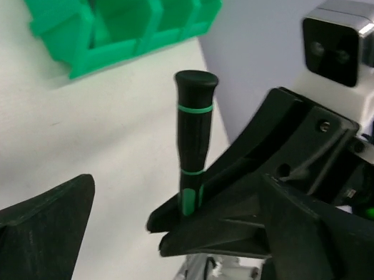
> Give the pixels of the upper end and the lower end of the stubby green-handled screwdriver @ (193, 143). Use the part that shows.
(197, 70) and (189, 215)
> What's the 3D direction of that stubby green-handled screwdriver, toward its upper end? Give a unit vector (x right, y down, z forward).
x=0.03, y=-0.82, z=-0.58
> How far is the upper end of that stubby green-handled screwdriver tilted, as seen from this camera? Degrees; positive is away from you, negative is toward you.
-39
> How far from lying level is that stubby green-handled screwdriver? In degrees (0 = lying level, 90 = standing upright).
26 degrees.
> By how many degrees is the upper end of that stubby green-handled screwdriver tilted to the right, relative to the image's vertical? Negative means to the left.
3
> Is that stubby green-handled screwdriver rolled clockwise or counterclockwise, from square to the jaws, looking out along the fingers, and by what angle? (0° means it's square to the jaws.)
CW by 2 degrees.
